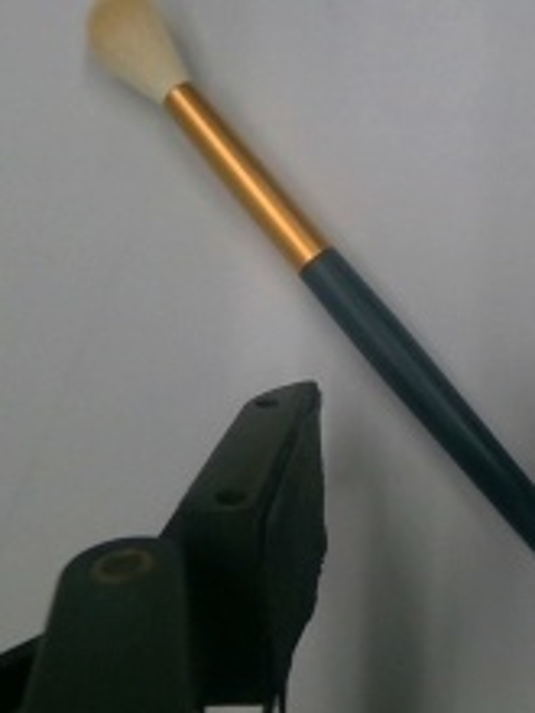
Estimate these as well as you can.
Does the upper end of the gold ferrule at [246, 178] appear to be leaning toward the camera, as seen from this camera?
No.
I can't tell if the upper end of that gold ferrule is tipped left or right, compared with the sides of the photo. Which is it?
Left.
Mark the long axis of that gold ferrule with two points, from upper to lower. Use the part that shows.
[174, 88] and [313, 259]
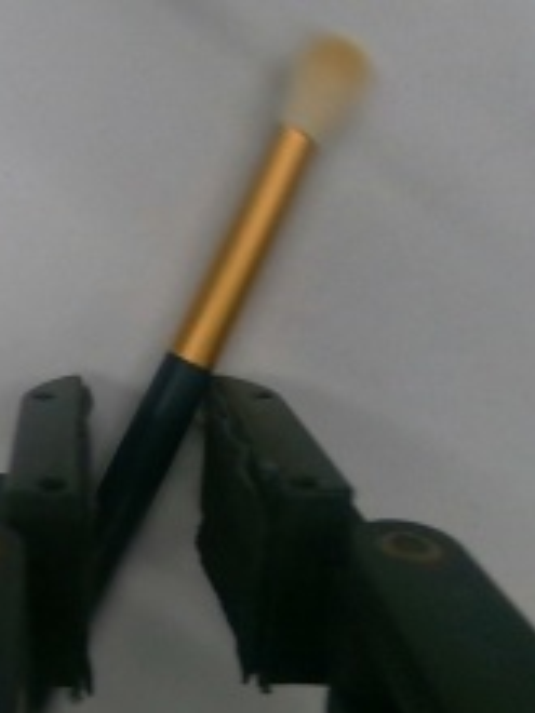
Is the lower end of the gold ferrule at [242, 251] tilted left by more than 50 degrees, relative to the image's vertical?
No.
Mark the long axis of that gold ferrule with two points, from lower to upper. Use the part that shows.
[187, 360] and [302, 133]
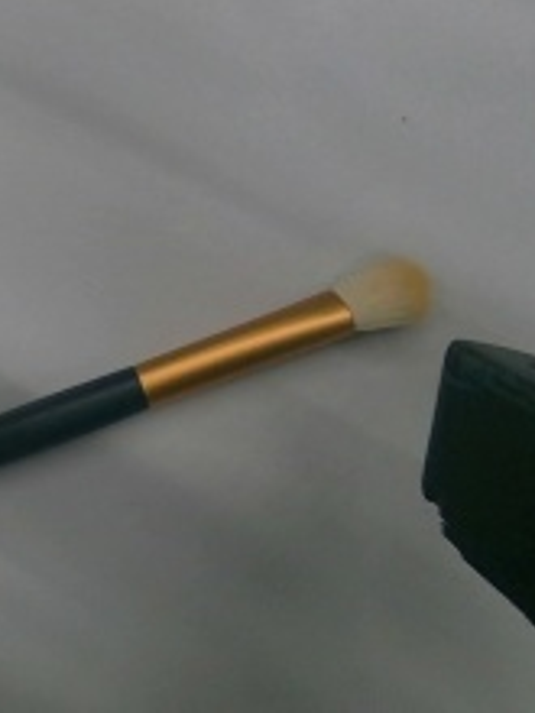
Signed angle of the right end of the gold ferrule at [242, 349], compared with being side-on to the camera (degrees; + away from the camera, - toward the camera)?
10
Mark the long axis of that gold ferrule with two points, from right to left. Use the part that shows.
[348, 308] and [143, 386]
